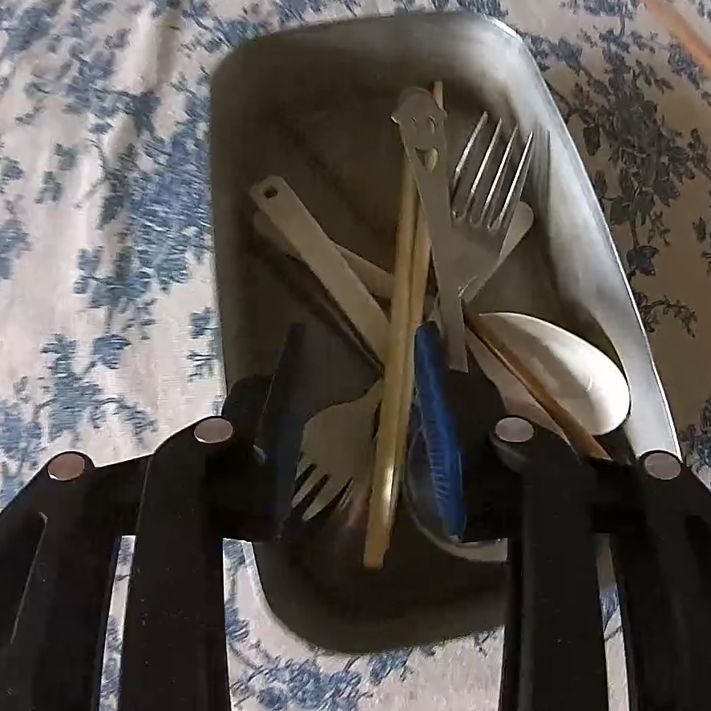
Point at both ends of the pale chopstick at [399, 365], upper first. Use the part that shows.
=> [419, 158] and [373, 569]
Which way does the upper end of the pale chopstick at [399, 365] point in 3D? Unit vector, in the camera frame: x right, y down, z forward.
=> x=0.14, y=-0.94, z=0.30
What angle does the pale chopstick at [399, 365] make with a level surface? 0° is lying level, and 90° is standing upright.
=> 7°.
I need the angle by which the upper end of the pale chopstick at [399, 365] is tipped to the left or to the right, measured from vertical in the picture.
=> 6° right.
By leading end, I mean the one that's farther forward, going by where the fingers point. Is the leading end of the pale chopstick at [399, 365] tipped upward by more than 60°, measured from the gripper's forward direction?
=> Nope.
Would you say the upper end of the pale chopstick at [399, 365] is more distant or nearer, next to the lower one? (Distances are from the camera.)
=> More distant.
